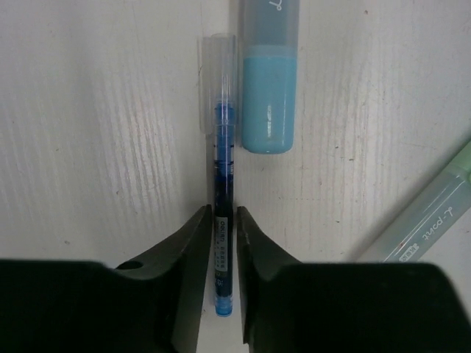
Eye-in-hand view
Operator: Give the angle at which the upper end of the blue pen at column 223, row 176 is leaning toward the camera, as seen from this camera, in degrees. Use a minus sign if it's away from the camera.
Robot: 11
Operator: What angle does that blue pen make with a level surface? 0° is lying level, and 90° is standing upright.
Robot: 4 degrees
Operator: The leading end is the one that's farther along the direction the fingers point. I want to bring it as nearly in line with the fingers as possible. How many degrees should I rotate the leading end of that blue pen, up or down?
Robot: turn it down by 49 degrees
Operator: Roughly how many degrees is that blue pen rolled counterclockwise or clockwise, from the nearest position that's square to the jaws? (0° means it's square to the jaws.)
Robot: 0 degrees
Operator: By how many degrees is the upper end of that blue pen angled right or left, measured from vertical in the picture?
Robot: 0 degrees
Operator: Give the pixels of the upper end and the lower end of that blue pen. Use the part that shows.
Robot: column 224, row 34 and column 222, row 316
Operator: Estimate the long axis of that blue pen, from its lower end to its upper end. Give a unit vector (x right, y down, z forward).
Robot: [0.01, -0.99, -0.15]
